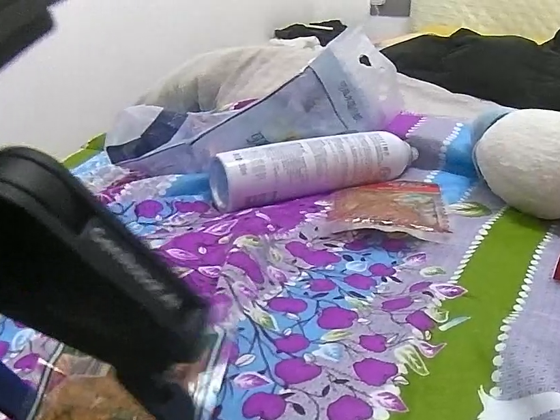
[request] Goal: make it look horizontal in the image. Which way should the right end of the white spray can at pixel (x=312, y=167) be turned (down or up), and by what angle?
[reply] turn it down by 10°
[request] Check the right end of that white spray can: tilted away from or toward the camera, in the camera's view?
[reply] away from the camera
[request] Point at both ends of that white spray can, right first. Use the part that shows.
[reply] (x=415, y=153) and (x=210, y=189)
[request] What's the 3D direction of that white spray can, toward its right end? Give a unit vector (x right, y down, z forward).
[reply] [0.89, -0.20, 0.42]
